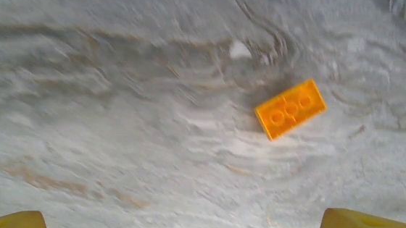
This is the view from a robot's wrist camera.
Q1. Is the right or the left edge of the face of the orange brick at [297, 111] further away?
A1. Right.

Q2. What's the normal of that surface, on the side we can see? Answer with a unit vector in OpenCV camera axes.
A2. x=0.29, y=-0.07, z=-0.96

